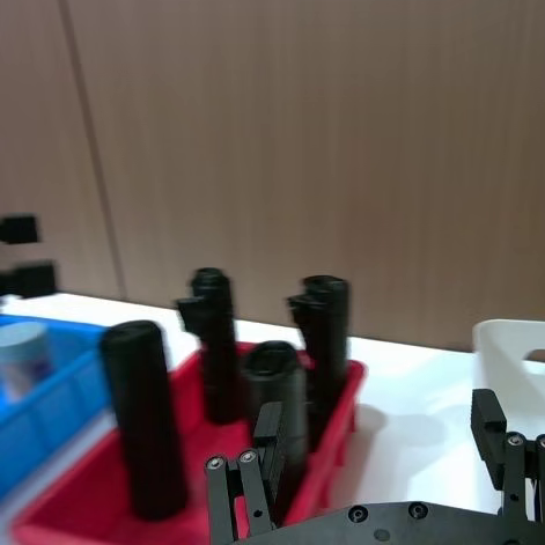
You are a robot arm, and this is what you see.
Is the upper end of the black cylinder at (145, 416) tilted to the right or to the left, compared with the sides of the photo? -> To the left
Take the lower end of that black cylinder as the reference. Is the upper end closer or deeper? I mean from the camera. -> Closer
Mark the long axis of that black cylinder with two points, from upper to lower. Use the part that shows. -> (126, 323) and (166, 517)
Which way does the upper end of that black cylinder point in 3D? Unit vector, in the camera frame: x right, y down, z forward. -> (-0.07, -0.93, -0.36)
